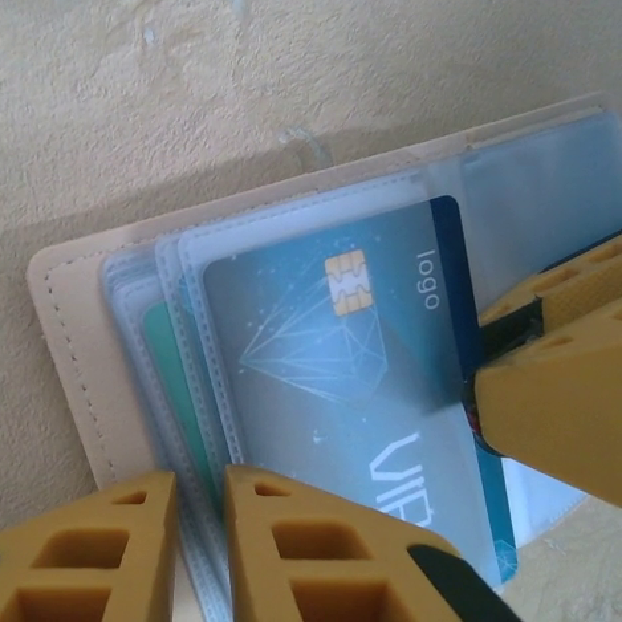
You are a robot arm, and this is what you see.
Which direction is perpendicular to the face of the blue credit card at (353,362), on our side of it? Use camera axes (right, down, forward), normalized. (0.46, 0.10, -0.88)
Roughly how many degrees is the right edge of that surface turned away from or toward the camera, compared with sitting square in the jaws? Away by 15 degrees
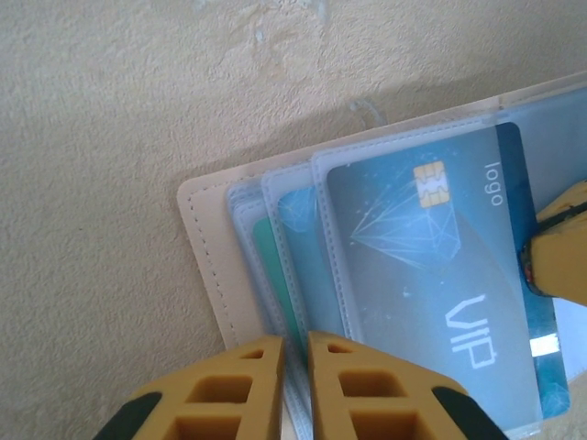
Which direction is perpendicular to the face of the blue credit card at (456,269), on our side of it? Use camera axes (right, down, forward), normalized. (0.13, 0.10, -0.99)
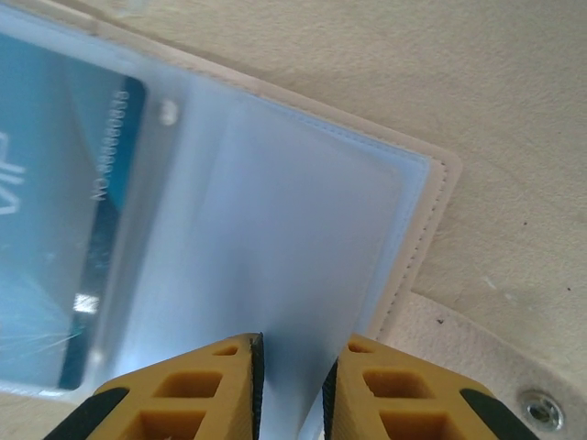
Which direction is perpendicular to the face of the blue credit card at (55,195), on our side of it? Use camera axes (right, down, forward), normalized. (0.13, 0.22, -0.97)
